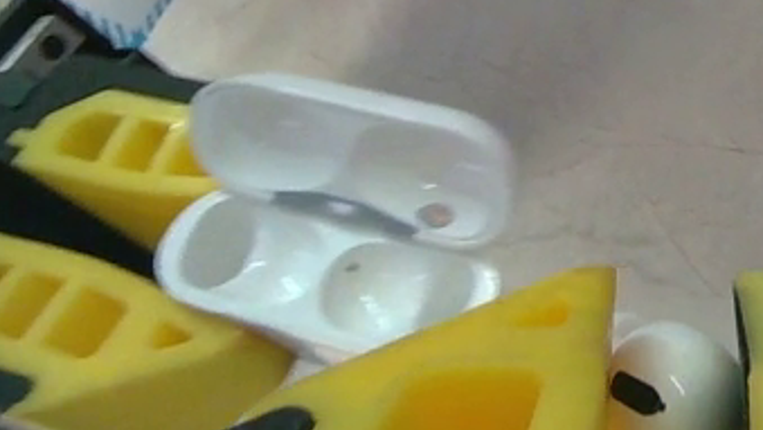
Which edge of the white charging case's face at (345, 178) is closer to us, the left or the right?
right
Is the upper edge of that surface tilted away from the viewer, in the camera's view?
no
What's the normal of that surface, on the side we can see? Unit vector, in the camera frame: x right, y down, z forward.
x=-0.49, y=0.37, z=-0.79
